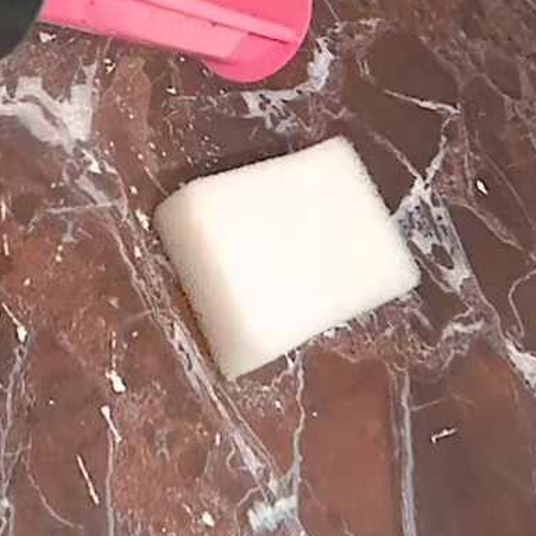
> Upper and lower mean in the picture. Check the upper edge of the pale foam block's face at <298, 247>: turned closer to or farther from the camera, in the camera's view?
farther
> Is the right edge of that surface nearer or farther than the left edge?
farther
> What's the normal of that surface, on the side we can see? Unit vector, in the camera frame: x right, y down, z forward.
(0.61, -0.37, -0.70)
